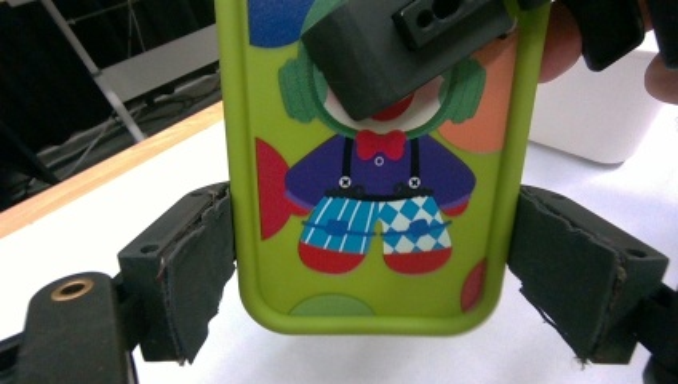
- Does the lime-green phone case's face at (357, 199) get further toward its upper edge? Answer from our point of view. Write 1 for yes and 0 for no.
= 0
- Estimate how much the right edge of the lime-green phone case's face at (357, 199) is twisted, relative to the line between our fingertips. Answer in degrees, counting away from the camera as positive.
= -1
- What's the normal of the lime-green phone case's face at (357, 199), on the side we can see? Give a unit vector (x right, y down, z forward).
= (-0.02, 0.27, -0.96)
